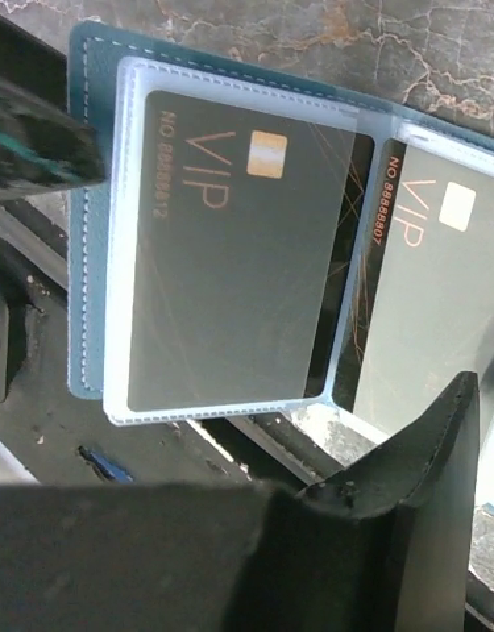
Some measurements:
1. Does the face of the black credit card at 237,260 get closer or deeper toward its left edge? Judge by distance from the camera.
closer
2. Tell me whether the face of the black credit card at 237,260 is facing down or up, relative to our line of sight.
down
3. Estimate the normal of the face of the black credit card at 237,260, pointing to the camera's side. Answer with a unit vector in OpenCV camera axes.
(0.32, 0.40, -0.86)
